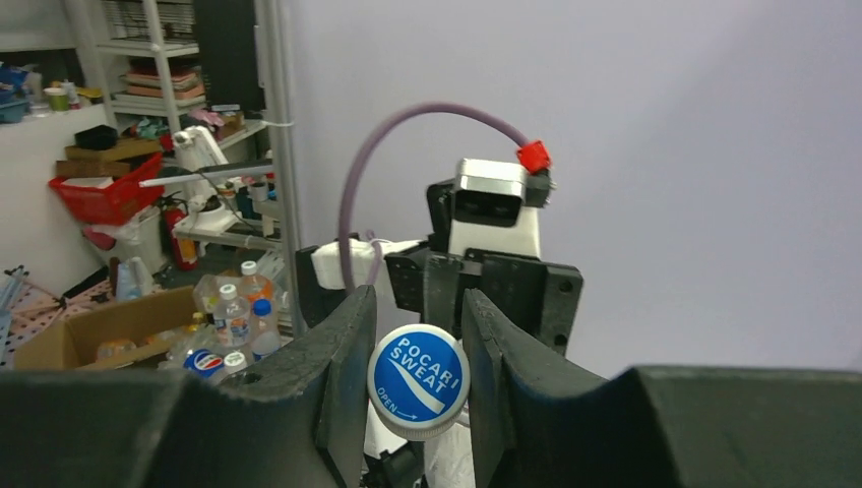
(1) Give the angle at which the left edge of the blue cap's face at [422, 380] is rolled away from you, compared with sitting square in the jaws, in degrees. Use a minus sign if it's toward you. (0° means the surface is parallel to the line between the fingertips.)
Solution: 1
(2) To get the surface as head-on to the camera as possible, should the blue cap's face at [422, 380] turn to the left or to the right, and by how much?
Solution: Turn it right by 1 degree.
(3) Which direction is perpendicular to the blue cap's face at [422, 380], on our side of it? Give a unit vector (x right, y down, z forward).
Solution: [0.00, -0.34, -0.94]
